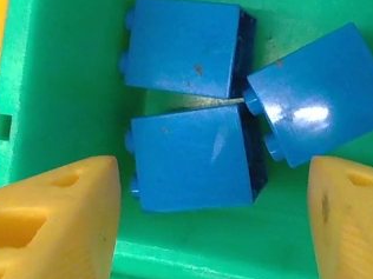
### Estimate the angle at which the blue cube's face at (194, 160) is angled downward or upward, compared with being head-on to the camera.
10 deg downward.

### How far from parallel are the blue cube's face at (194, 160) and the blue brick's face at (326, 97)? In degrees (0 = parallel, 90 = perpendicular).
1 deg.

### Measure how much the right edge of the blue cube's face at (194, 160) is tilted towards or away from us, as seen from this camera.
19 deg towards us.

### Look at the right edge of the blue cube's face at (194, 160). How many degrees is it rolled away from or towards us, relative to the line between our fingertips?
17 deg towards us.

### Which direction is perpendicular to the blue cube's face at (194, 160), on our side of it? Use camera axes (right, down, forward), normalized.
[-0.33, 0.12, -0.93]

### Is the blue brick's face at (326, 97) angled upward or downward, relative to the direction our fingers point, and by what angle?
34 deg upward.

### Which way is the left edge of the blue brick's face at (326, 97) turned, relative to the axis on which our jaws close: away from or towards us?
Away from us.

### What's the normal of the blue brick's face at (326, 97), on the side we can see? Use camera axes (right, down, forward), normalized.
[-0.32, 0.14, -0.94]

